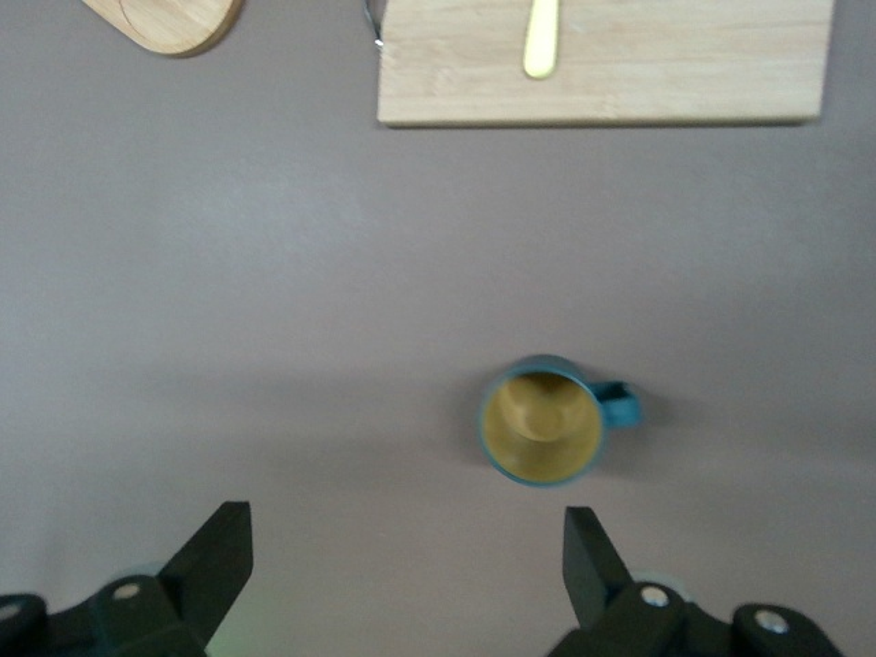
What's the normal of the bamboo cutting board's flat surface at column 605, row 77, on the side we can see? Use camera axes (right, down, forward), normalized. x=-0.22, y=0.07, z=-0.97
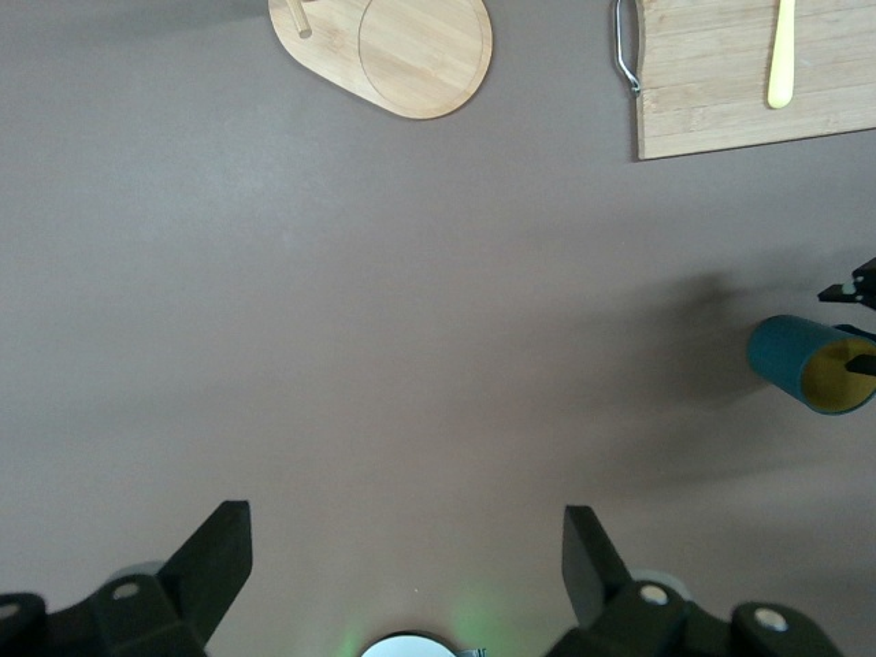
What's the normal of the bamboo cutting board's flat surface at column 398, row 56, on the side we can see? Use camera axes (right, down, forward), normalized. x=-0.01, y=0.25, z=-0.97
